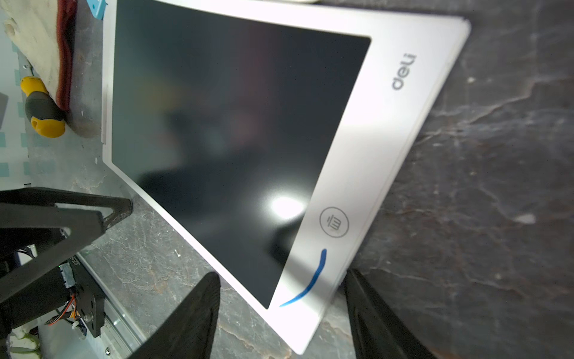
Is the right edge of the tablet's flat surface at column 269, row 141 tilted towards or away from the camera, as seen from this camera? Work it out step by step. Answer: Normal (right, down, forward): x=-0.48, y=0.14, z=-0.86
Result: towards
